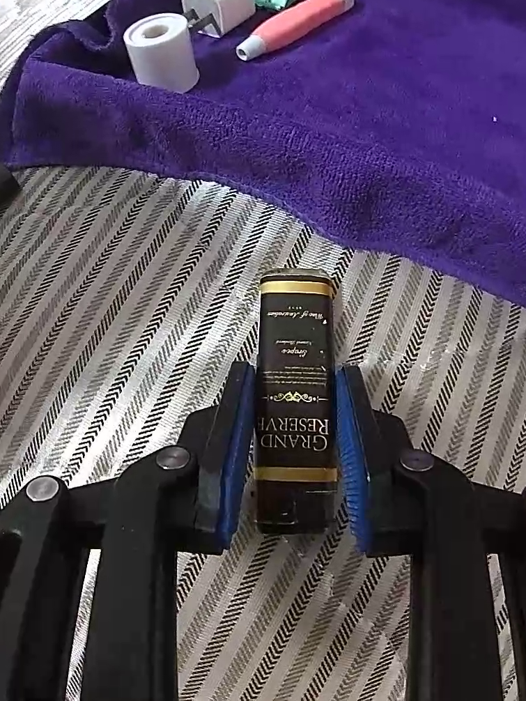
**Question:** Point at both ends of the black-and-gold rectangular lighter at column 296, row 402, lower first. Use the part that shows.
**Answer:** column 296, row 533 and column 296, row 269

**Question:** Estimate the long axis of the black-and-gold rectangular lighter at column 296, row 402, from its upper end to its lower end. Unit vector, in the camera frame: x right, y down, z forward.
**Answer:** [-0.03, 0.95, -0.30]

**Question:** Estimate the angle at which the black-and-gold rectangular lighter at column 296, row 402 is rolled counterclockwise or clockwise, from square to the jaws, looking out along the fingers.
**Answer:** 0°.

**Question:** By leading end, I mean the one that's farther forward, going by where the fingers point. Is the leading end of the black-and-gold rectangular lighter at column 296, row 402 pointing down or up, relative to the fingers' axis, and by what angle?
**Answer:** 46° up.

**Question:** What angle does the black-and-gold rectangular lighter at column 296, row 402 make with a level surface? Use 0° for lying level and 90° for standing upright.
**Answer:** 2°.

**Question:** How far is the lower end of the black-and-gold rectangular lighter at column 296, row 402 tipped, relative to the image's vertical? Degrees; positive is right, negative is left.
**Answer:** 0

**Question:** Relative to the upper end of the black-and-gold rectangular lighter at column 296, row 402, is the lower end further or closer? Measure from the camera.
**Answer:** Closer.

